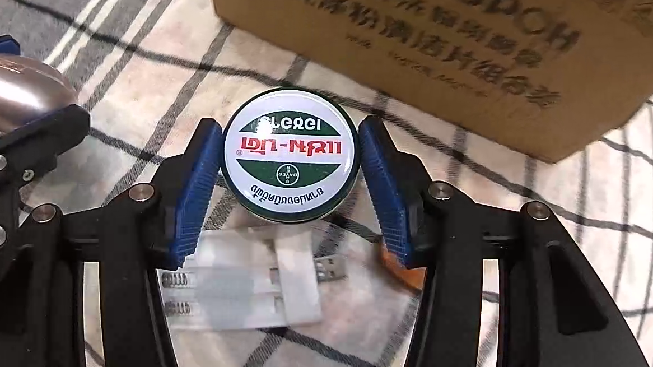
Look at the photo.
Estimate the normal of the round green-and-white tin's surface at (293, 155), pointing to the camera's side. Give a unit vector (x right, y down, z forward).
(0.06, -0.17, -0.98)
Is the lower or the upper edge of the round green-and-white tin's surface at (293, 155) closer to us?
Lower
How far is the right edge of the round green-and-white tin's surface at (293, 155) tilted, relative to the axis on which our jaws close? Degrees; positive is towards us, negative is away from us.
2
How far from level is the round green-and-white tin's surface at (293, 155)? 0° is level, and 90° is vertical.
5 degrees
